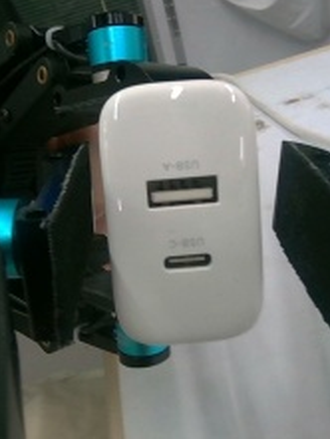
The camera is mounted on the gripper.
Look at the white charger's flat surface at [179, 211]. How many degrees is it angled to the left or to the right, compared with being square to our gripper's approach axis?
Right by 1°

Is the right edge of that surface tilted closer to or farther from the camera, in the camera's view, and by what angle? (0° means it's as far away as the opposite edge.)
Farther by 5°

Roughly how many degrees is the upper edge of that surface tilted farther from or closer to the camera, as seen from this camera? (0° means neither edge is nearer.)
Closer by 6°

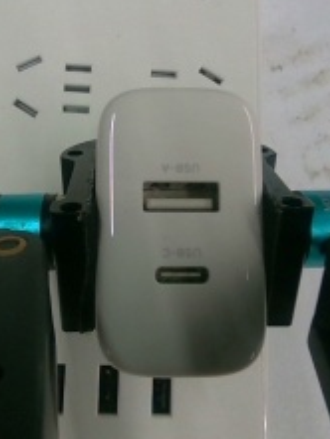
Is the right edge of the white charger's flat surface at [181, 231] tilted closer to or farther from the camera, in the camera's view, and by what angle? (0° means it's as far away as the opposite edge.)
Farther by 8°

